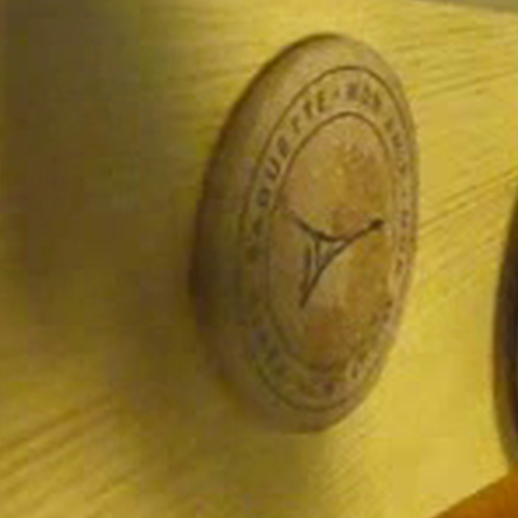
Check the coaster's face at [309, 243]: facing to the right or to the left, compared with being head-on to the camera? To the right
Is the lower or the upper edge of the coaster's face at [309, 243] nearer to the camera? The upper edge
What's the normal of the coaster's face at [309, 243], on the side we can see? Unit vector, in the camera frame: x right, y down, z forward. x=0.85, y=0.18, z=-0.49
